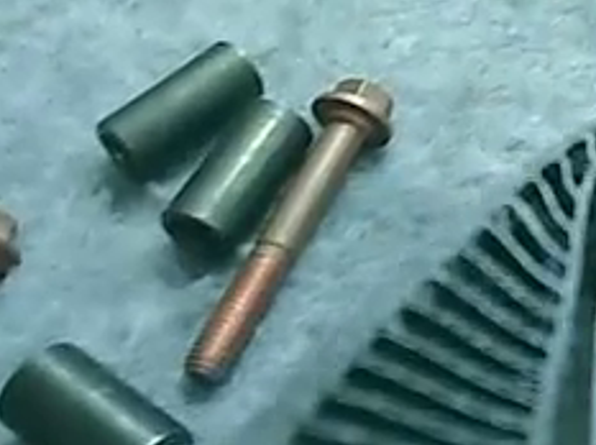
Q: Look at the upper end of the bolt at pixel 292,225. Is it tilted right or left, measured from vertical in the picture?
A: Right
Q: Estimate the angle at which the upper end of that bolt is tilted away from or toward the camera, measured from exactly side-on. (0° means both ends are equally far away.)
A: Away by 23°
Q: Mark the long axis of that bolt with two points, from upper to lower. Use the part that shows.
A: 376,84 and 200,381
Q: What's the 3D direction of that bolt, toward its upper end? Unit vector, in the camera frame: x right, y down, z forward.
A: x=0.43, y=-0.82, z=0.38
